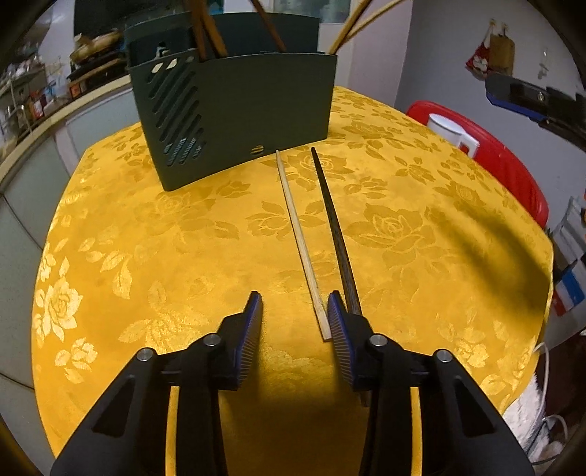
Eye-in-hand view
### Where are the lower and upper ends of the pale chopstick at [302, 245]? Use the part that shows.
[327, 340] and [275, 150]

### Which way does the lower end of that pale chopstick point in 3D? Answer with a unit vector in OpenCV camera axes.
(0.19, 0.75, -0.63)

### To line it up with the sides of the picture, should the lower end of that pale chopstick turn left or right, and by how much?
Turn it left by 15°

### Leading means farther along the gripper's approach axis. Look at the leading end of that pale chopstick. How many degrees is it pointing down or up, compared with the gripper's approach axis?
Up by 36°

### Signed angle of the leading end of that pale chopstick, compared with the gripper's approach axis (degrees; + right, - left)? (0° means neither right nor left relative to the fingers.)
-13

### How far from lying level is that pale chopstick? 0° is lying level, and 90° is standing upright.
1°

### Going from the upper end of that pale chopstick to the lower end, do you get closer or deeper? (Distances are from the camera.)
Closer

